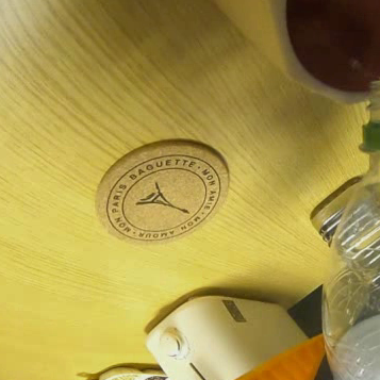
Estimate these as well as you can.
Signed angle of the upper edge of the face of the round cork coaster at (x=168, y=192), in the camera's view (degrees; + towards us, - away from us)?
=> 47
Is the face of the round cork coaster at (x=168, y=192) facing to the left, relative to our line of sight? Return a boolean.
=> false
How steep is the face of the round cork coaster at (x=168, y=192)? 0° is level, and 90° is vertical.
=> 6 deg
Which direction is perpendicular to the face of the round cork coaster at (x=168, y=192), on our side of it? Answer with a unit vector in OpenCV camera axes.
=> (0.30, 0.71, -0.64)
